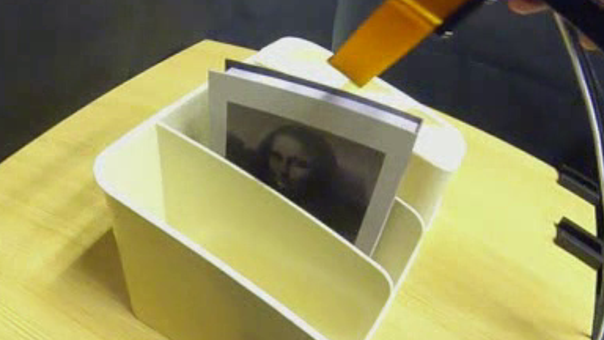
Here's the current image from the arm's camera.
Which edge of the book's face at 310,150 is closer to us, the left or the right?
the right edge
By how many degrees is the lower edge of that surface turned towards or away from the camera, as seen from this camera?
away from the camera by 26 degrees
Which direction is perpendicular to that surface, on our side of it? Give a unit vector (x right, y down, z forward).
[-0.41, 0.44, -0.80]
